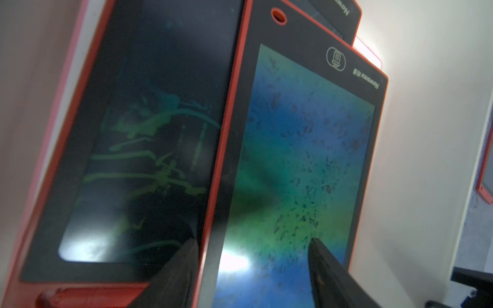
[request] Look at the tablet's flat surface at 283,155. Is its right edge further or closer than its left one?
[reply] Further
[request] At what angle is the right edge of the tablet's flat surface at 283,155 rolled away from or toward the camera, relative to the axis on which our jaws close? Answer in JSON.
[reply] {"direction": "away", "degrees": 23}
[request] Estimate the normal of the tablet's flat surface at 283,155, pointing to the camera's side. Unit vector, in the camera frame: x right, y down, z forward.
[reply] x=0.38, y=0.08, z=-0.92
